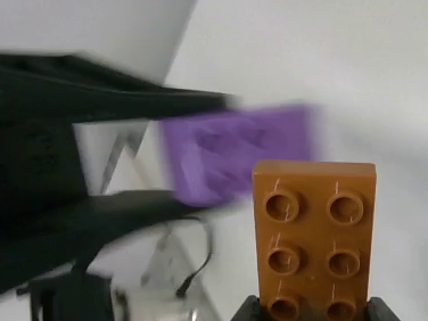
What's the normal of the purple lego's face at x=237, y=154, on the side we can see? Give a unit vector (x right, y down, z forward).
(-0.09, 0.09, -0.99)

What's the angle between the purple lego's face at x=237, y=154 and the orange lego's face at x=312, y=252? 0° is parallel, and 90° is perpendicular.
17°

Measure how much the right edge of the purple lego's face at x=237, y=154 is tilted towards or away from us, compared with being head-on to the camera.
2° towards

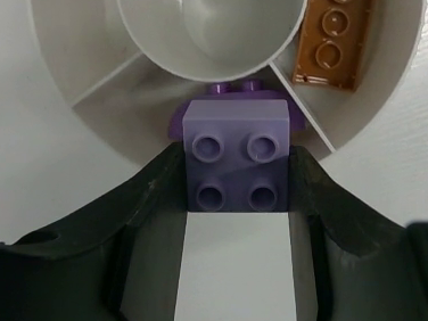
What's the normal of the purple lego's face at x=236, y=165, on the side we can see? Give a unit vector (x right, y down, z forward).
(-0.12, 0.31, -0.94)

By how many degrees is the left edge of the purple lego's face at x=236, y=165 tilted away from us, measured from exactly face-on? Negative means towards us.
5

